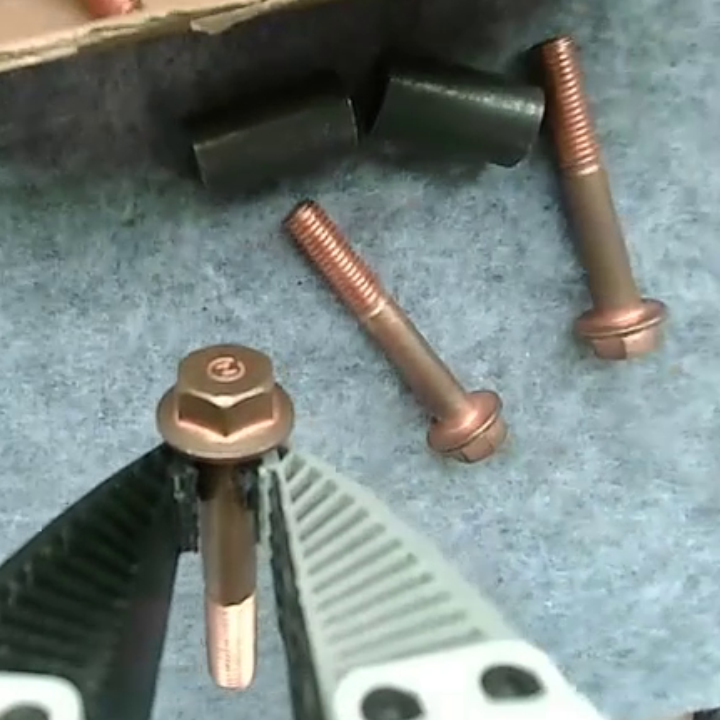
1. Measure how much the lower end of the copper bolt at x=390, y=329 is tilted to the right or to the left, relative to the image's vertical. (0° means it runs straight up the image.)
38 degrees right.
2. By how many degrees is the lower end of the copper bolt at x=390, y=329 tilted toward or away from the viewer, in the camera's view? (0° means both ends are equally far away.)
17 degrees away.
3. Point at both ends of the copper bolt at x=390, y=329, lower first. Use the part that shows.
x=488, y=455 and x=295, y=207
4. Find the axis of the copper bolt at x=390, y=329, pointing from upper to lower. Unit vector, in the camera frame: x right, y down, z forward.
(0.59, 0.75, 0.30)
